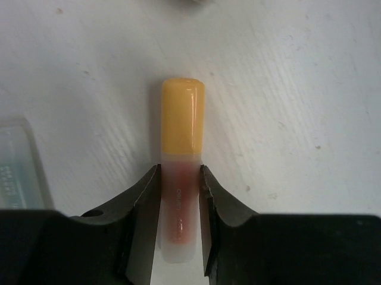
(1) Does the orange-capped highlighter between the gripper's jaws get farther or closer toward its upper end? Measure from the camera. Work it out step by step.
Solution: Ends: upper (183, 78); lower (178, 262)
Axis, lower to upper (right, down, forward): x=0.04, y=-0.97, z=-0.23
Result: closer
